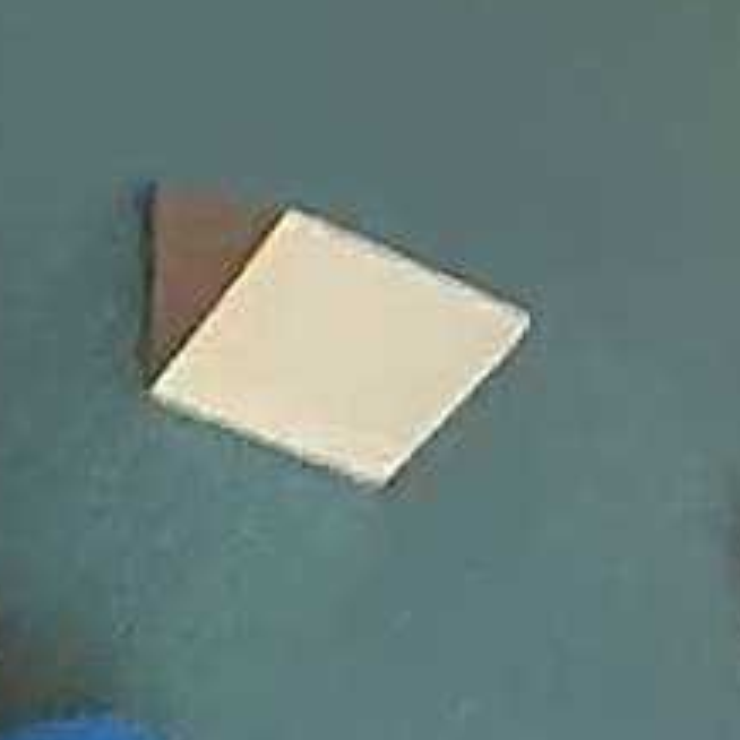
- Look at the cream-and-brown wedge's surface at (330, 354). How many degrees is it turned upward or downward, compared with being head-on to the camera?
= 48 deg downward
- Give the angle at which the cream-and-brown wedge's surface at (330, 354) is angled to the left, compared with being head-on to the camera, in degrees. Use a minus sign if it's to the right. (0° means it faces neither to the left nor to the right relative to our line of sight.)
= -6
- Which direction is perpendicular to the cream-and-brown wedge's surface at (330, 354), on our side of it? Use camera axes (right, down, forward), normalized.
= x=0.08, y=0.75, z=-0.66
